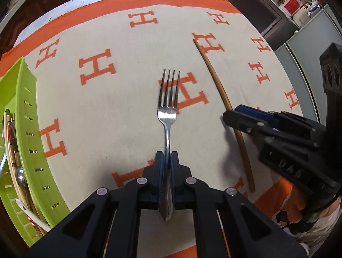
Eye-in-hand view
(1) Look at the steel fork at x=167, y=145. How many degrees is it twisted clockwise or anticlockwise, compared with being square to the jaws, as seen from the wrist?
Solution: 1 deg clockwise.
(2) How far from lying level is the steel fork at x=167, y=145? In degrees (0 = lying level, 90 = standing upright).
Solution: 3 deg.
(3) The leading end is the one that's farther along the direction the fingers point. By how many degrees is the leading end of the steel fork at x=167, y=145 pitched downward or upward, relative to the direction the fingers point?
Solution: 58 deg up.
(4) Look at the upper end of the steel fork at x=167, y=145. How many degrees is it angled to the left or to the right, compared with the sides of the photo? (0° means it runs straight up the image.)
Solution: 1 deg right.
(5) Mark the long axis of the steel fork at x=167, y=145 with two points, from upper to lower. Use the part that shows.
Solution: x=169, y=69 and x=166, y=220
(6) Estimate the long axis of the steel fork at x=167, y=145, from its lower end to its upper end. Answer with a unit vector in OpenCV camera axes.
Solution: [0.01, -0.98, 0.22]
